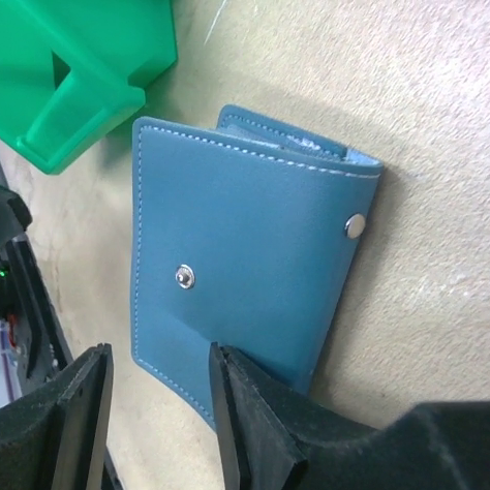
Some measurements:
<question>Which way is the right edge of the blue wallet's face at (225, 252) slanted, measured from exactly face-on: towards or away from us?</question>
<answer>Towards</answer>
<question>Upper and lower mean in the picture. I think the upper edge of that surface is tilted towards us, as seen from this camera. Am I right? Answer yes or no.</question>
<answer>Yes</answer>
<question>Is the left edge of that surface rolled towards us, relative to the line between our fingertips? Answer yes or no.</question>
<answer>No</answer>
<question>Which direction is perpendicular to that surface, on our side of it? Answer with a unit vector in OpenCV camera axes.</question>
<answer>x=-0.61, y=0.26, z=-0.75</answer>
